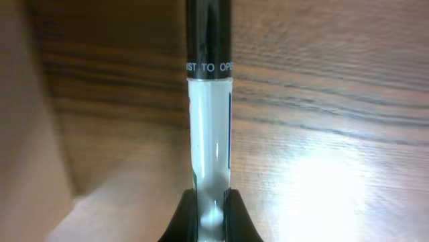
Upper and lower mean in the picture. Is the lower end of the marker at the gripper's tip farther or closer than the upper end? farther
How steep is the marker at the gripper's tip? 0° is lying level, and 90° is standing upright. 5°
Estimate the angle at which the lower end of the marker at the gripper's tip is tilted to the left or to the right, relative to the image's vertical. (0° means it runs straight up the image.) to the right by 1°
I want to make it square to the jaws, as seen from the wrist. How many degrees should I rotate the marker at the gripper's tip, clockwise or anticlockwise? turn it clockwise by 1°
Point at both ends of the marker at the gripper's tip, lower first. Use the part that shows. x=211, y=241 and x=208, y=0
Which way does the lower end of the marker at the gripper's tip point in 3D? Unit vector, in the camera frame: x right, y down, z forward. [0.00, 0.96, 0.28]
